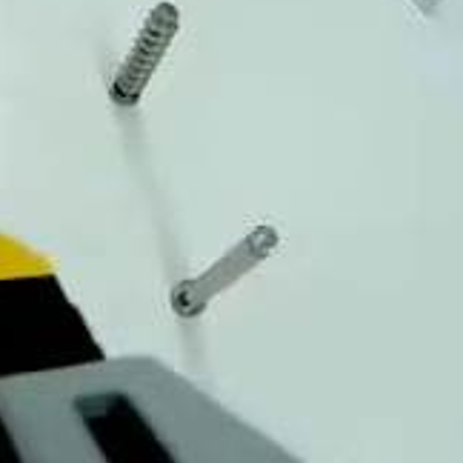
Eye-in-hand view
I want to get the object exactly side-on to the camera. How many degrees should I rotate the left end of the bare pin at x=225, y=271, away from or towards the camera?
turn it 52 degrees towards the camera
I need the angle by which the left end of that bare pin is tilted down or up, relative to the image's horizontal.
38 degrees down
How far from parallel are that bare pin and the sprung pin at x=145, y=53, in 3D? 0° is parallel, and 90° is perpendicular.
1 degree
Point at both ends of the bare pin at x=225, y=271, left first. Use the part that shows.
x=174, y=309 and x=274, y=230
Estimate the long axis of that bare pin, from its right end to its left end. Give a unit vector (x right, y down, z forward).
[-0.50, 0.44, 0.75]
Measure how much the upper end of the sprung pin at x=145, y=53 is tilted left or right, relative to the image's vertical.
29 degrees right
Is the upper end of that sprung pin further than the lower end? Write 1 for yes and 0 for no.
0
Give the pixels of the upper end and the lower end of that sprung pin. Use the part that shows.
x=171, y=3 and x=117, y=102
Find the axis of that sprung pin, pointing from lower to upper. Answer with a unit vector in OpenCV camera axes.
[0.51, -0.45, -0.73]
